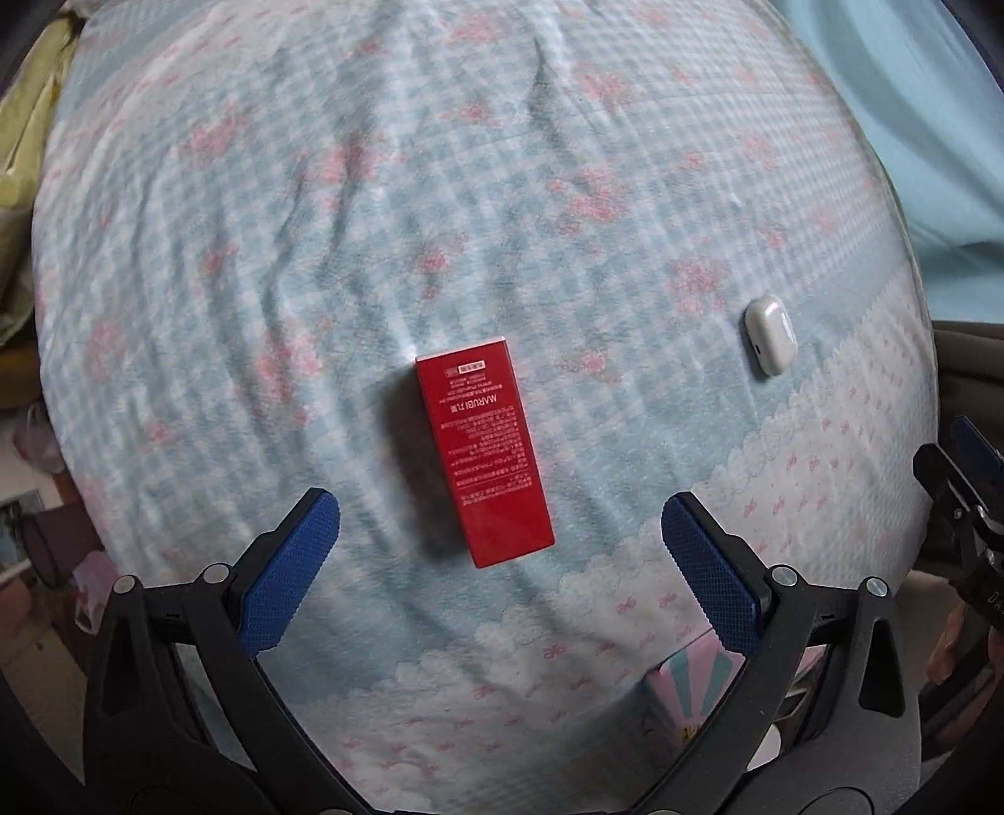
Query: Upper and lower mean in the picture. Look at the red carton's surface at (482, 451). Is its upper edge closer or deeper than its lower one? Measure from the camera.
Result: closer
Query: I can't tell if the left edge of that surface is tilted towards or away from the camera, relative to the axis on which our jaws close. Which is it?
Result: towards
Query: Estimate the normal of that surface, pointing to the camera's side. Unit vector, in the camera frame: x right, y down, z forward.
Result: (0.18, 0.08, -0.98)
